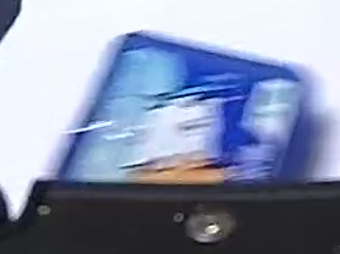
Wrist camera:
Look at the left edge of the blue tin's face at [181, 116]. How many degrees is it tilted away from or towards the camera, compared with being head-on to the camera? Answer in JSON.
{"direction": "away", "degrees": 8}
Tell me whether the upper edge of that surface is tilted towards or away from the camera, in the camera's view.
Away
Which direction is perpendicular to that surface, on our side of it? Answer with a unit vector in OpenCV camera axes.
x=-0.13, y=-0.41, z=-0.90
